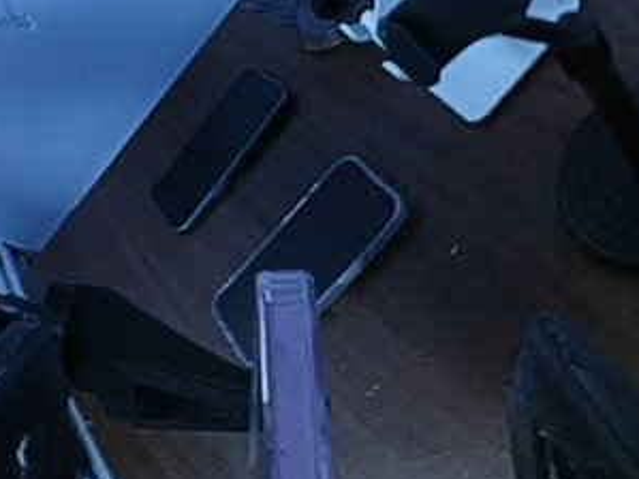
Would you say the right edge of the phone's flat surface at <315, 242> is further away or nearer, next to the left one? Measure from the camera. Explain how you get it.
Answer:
Normal (right, down, forward): (-0.57, -0.36, -0.74)
Result: nearer
